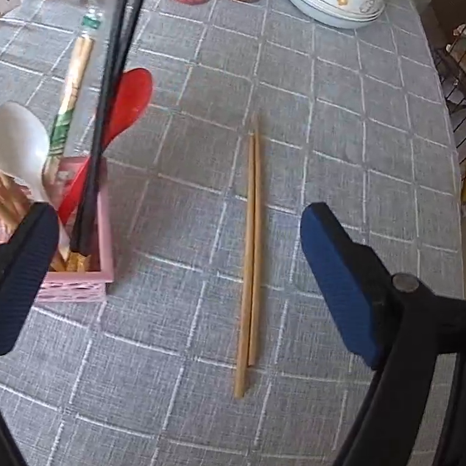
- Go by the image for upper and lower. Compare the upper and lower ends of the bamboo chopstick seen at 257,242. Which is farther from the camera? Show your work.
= Ends: upper 256,117; lower 252,365
Axis, lower to upper (right, down, forward): (0.03, -0.94, 0.34)
Result: Upper.
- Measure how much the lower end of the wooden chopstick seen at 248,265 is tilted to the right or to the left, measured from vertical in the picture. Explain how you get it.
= Ends: lower 238,398; upper 251,131
Result: Left by 3 degrees.
